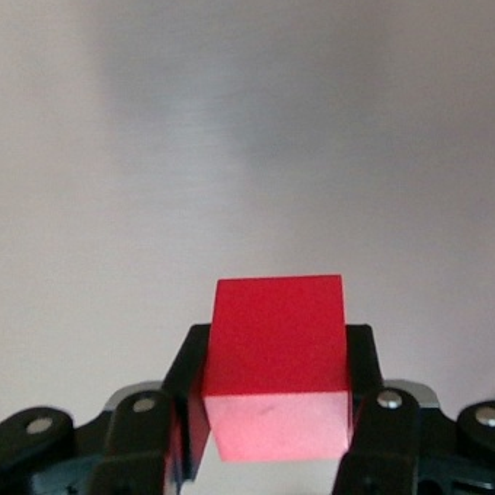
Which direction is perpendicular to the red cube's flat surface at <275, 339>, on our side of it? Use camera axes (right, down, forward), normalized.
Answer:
(-0.10, -0.69, -0.72)
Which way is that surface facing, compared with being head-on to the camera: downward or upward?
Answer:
up
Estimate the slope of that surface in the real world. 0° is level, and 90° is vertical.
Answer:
87 deg
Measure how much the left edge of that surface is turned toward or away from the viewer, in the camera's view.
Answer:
5 deg away
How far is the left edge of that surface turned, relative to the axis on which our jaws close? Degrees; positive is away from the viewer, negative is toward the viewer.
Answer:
1
